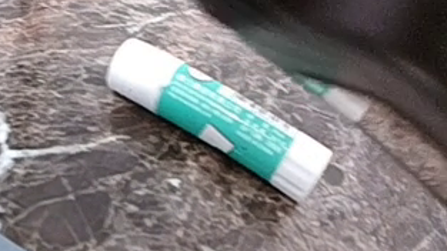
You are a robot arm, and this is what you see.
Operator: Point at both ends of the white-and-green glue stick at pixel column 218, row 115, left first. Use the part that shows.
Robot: column 115, row 54 and column 315, row 183
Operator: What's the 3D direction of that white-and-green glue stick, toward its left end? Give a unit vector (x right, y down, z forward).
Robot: (-0.83, -0.54, 0.15)
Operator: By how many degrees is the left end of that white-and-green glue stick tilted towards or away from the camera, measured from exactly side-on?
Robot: 10 degrees away
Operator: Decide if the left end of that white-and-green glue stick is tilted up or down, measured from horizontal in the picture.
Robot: up
